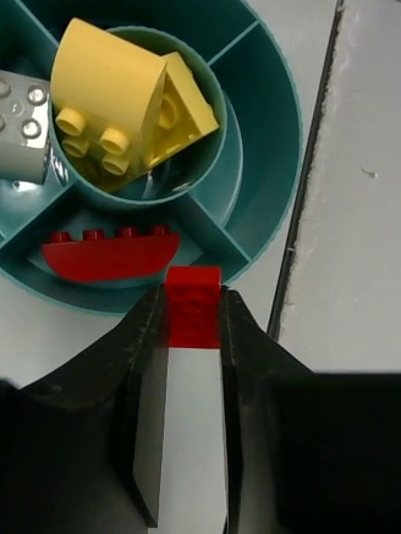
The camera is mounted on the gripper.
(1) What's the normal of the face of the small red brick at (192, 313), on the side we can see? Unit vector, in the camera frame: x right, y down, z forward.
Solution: (-0.06, 0.40, -0.91)
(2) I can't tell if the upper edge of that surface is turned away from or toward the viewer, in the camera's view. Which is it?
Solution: toward
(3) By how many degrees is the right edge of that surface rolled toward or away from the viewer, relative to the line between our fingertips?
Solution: 2° toward
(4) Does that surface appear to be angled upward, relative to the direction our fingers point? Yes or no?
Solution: yes
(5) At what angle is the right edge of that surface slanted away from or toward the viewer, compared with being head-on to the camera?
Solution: 5° toward
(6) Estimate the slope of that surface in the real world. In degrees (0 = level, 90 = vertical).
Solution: 27°
